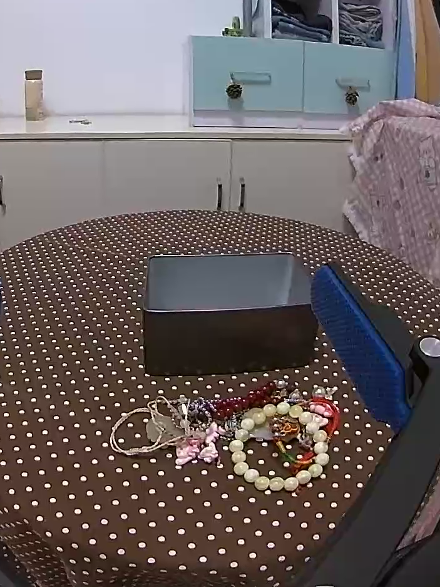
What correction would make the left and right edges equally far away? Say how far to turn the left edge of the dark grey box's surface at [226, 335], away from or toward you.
turn it 10 degrees away from me
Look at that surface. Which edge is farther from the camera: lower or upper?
the lower edge
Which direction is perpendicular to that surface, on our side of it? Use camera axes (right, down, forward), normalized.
[0.13, 0.53, -0.84]
